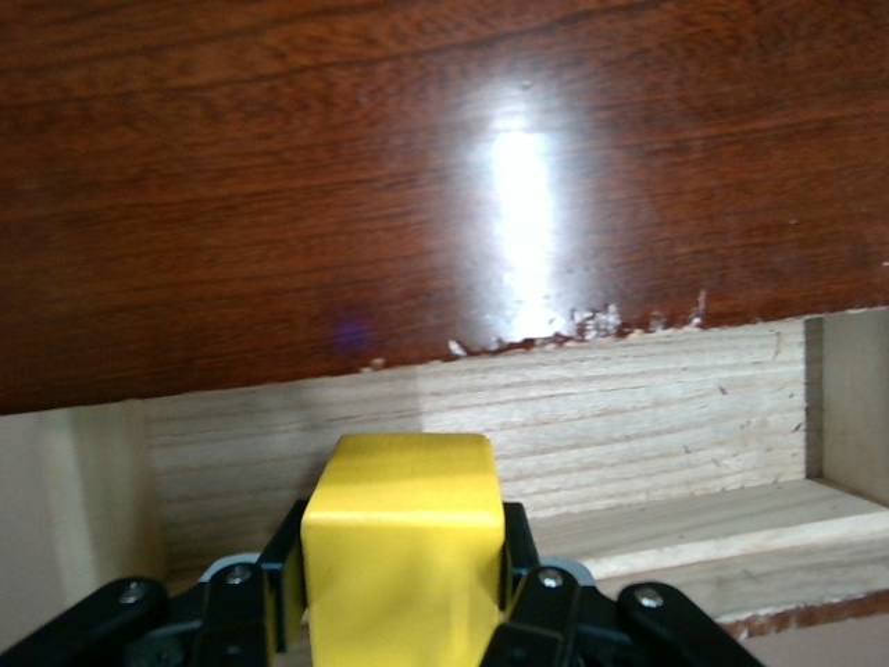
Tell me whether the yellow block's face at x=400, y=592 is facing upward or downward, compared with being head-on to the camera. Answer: Downward.
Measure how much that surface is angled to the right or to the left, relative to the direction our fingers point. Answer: To the right by 1 degree.
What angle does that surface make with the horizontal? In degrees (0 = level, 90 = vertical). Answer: 11 degrees.
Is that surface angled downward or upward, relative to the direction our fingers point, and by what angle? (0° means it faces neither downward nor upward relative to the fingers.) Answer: Downward by 5 degrees.
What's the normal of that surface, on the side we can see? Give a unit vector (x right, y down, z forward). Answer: x=0.01, y=0.20, z=-0.98
